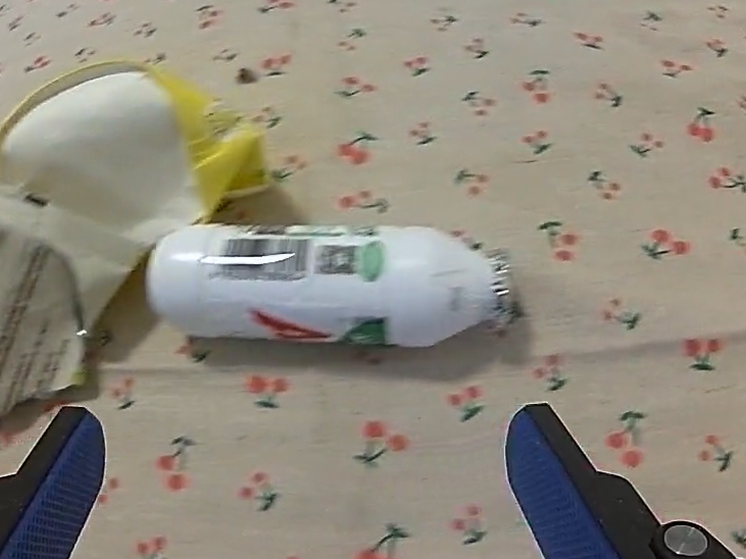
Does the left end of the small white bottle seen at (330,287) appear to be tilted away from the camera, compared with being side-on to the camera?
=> Yes.
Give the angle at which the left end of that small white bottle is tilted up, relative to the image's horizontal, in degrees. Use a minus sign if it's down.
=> 1
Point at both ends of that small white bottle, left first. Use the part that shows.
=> (147,283) and (514,289)
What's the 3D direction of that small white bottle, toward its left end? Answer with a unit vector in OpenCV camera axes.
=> x=-1.00, y=-0.01, z=0.09
